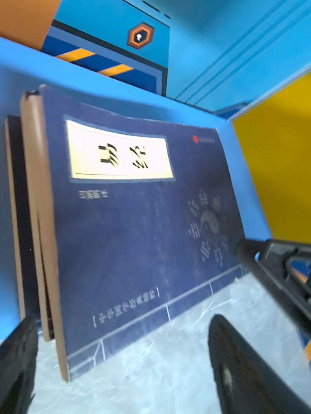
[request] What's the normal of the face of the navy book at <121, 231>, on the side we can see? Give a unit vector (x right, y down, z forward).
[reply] [0.72, -0.21, -0.67]
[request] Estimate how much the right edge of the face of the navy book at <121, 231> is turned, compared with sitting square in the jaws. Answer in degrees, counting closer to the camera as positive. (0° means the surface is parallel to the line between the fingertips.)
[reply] -38
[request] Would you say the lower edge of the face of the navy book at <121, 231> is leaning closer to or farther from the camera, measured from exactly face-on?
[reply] Closer to the camera
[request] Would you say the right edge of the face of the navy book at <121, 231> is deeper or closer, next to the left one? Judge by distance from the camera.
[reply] Deeper
